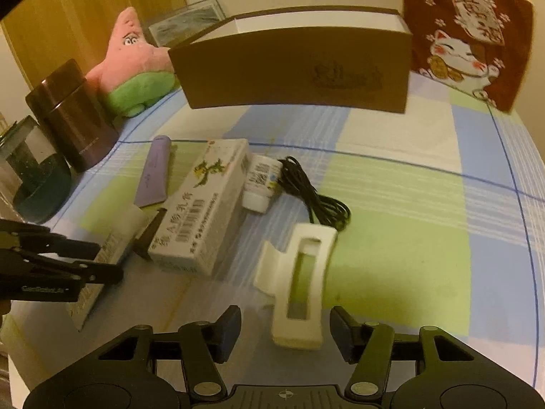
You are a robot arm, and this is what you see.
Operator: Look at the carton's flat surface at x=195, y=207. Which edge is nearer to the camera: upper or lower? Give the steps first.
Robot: Normal (right, down, forward): (-0.12, -0.68, -0.72)
Result: Lower.
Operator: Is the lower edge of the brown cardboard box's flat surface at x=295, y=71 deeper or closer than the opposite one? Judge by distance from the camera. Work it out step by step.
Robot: Normal (right, down, forward): (-0.29, 0.78, -0.56)
Result: Deeper.
